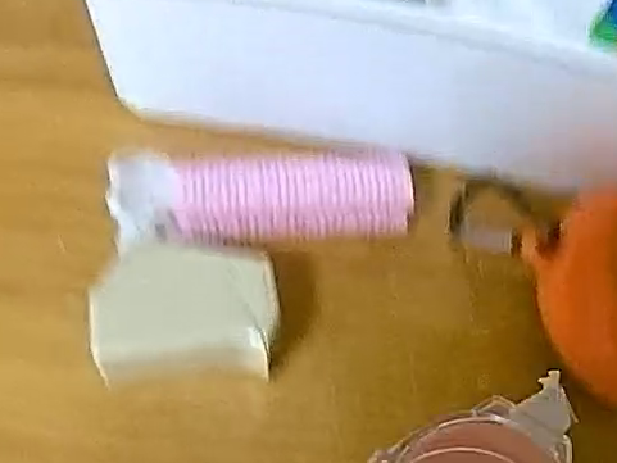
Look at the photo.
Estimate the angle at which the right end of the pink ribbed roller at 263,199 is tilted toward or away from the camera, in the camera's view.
7 degrees away
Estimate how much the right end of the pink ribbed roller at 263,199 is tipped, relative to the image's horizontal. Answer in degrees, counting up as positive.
2
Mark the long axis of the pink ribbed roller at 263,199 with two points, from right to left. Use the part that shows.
415,197 and 112,207
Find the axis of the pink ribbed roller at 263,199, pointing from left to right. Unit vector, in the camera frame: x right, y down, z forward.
(0.98, -0.02, 0.18)
